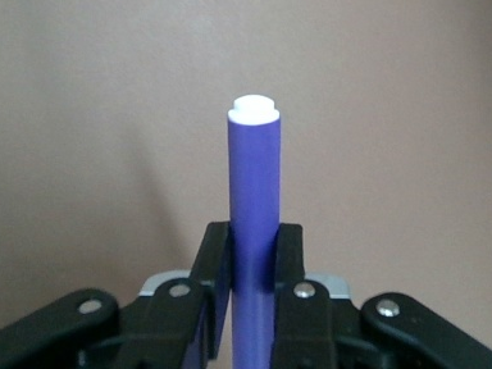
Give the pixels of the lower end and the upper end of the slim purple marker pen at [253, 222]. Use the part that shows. [254, 368] and [253, 95]
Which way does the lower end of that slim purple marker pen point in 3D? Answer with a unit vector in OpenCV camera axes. x=0.01, y=0.90, z=0.43
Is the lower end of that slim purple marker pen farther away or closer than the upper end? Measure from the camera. Farther away
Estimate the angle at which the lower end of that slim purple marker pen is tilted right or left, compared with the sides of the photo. 0°
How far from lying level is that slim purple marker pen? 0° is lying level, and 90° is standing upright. 18°
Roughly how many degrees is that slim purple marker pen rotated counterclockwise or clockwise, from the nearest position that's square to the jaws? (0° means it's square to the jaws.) 2° clockwise
